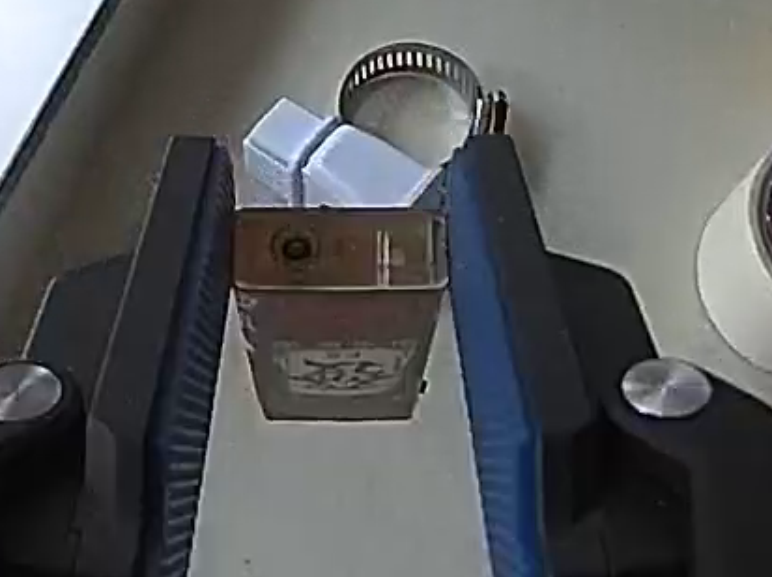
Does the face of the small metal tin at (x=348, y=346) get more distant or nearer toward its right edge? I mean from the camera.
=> More distant.
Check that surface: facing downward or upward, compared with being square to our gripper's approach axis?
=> Down.
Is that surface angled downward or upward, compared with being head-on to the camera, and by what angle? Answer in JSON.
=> {"direction": "down", "degrees": 62}
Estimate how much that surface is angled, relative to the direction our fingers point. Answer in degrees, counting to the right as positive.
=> 6
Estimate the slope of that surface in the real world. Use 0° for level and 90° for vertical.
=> 81 degrees.
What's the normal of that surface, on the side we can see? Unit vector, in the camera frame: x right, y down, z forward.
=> x=0.12, y=0.85, z=-0.50
